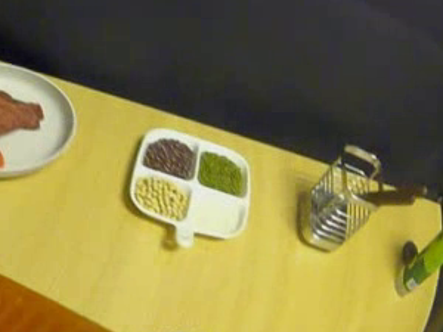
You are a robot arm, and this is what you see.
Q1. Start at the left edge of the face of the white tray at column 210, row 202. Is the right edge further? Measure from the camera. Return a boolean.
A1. true

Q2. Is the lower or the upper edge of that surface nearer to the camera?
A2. lower

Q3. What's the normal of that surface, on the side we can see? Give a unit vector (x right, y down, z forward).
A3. x=0.44, y=-0.62, z=-0.65

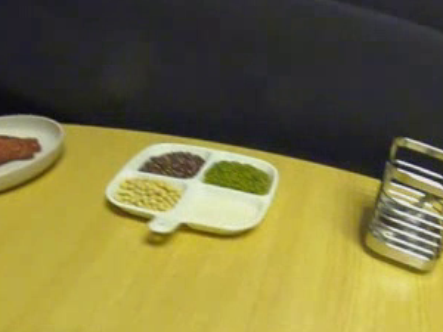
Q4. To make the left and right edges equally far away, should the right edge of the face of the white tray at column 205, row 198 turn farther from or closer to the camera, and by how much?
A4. turn it 6° closer to the camera

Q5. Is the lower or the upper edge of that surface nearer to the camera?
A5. lower

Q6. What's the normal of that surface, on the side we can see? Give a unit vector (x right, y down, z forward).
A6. x=0.08, y=-0.87, z=-0.49

